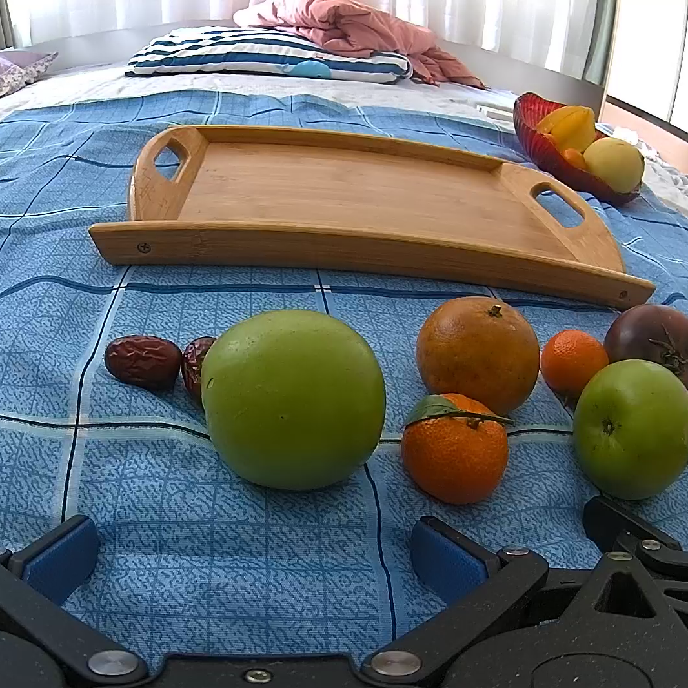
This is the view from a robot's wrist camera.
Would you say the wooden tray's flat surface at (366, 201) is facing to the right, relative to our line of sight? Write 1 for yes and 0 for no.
1
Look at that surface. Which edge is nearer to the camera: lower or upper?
lower
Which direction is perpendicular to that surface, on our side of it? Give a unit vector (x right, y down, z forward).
(0.15, -0.77, -0.62)
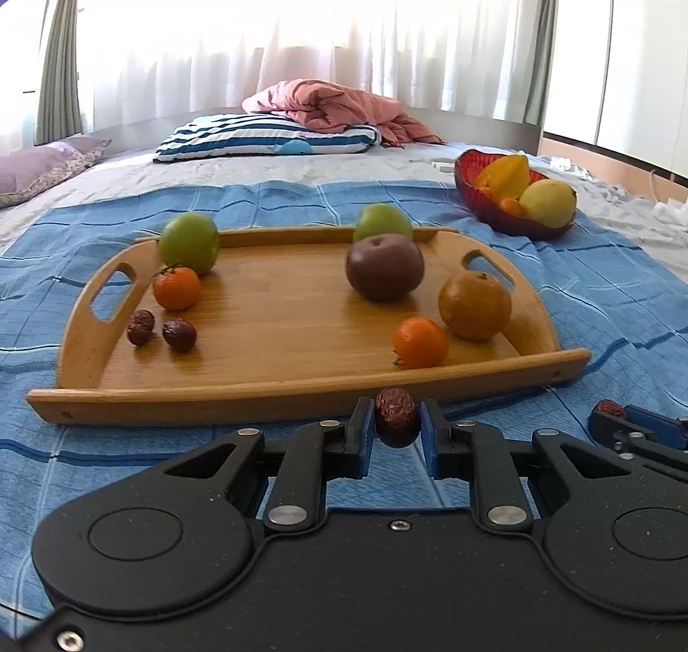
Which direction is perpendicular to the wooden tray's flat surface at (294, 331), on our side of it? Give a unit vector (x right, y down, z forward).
(0.03, -0.81, -0.58)
